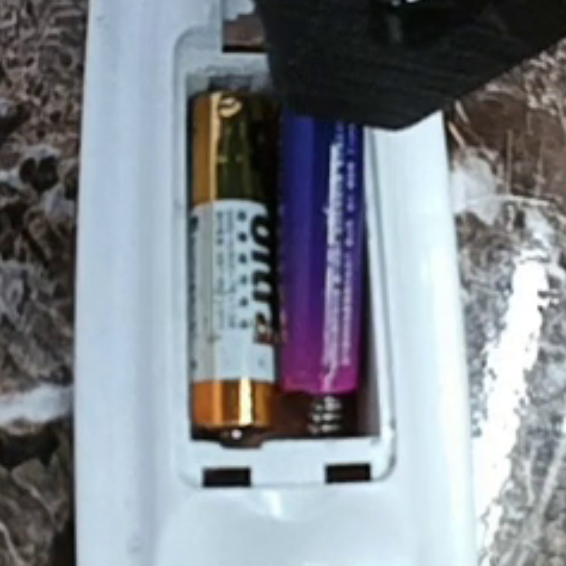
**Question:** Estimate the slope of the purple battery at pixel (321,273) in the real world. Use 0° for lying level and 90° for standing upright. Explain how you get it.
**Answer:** Ends: upper (323,113); lower (317,433)
Axis, lower to upper (right, down, forward): [0.03, -0.99, 0.16]
Up: [0.12, -0.27, -0.96]
Result: 6 degrees

